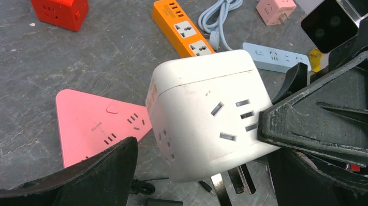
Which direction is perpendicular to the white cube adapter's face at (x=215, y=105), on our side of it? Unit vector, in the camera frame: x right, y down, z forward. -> x=0.18, y=-0.30, z=-0.94
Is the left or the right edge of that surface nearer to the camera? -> The left edge
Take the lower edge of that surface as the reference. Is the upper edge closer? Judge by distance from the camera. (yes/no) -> No
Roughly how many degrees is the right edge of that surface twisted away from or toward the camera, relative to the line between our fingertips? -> 16 deg away from the camera
